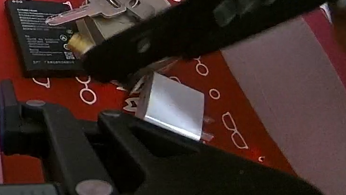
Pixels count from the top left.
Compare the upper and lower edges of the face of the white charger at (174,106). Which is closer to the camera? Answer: lower
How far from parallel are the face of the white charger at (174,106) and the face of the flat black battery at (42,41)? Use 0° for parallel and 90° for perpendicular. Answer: 3 degrees
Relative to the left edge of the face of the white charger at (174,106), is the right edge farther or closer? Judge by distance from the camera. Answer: farther
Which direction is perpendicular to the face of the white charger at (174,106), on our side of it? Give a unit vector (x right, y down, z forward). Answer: x=0.48, y=-0.54, z=-0.69
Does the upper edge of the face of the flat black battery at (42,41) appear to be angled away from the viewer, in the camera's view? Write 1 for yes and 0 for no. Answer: 1
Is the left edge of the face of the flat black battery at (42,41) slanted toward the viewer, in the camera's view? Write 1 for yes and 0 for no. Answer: 1
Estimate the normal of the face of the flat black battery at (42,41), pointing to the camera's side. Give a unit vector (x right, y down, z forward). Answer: x=0.50, y=-0.51, z=-0.70
